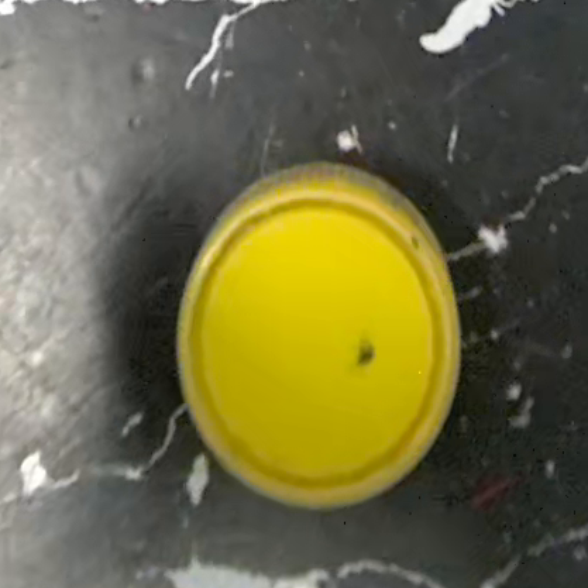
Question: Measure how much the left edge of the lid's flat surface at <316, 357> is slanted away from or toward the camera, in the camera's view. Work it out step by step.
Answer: Normal (right, down, forward): x=-0.08, y=0.27, z=-0.96
Result: 3° away from the camera.

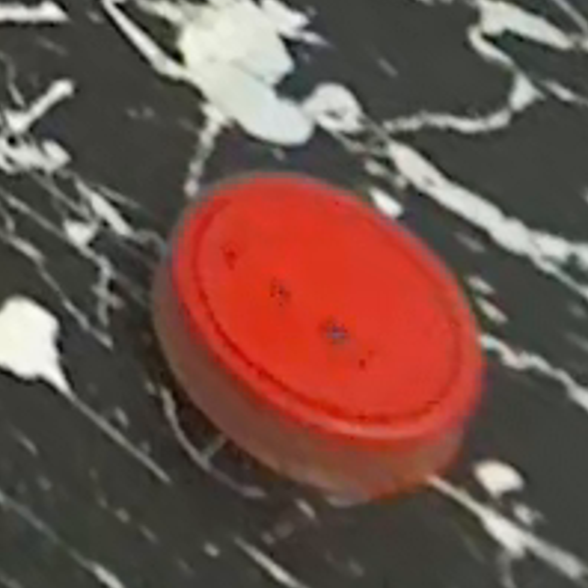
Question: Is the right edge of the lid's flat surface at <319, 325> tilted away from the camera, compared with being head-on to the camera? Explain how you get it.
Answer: Normal (right, down, forward): x=0.24, y=-0.52, z=-0.82
Result: Yes.

